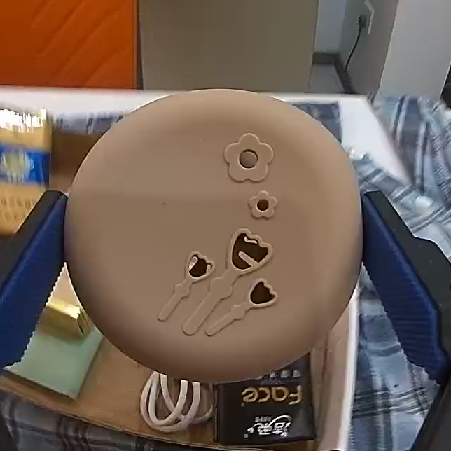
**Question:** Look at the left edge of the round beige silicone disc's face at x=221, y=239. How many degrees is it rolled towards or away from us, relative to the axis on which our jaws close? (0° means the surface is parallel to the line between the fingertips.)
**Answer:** 4° away

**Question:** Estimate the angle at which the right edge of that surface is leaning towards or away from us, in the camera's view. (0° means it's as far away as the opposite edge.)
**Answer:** 3° towards

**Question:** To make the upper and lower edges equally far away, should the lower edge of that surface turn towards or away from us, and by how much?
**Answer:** Turn it 4° away from us

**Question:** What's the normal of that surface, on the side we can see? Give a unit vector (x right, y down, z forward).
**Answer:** x=-0.04, y=-0.10, z=-0.99

